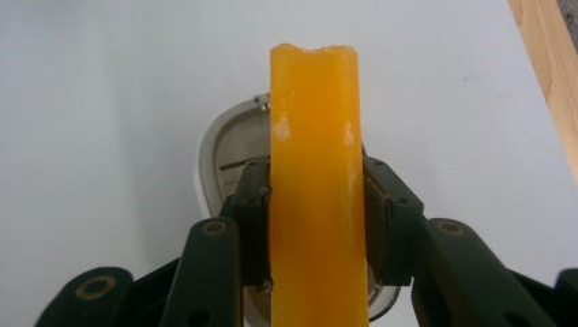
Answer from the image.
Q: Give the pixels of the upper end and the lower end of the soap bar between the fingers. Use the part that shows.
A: (307, 42) and (325, 326)
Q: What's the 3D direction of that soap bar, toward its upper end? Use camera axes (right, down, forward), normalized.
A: x=-0.05, y=-0.99, z=0.12
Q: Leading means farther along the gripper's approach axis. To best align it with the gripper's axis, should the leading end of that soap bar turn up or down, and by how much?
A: turn it down by 66 degrees
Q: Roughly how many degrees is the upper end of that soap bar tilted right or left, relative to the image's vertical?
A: left by 4 degrees
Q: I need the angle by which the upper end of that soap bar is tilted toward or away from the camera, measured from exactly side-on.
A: away by 4 degrees
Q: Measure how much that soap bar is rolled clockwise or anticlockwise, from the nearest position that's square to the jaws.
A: anticlockwise by 4 degrees
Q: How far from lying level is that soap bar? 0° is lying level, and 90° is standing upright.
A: 2 degrees
